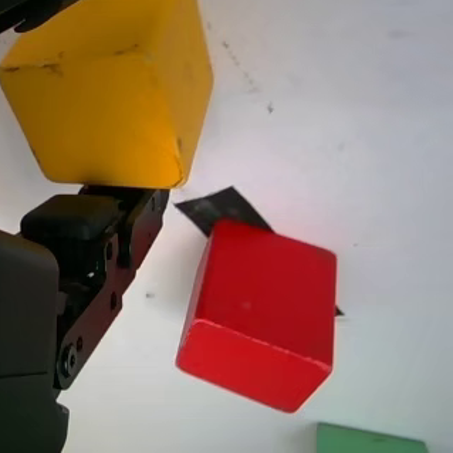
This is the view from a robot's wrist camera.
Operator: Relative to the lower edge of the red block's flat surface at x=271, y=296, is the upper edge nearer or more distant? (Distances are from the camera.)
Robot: More distant.
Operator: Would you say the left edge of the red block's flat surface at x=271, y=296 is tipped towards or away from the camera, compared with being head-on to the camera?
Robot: Towards the camera.
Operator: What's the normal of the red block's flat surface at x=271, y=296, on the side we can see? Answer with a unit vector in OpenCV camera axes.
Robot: [0.25, -0.58, -0.78]
